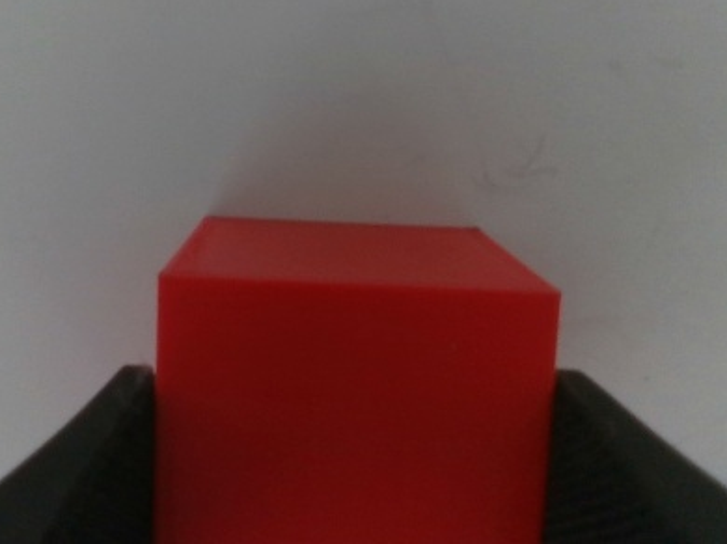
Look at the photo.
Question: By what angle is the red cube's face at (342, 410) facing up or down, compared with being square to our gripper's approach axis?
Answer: up by 14°

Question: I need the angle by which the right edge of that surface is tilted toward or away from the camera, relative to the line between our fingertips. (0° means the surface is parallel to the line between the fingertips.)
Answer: away by 2°

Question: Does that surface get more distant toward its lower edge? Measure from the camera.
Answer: yes

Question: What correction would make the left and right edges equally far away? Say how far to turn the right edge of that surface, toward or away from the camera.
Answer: turn it toward the camera by 5°

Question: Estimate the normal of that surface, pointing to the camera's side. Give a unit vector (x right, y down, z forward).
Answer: x=0.10, y=0.18, z=-0.98

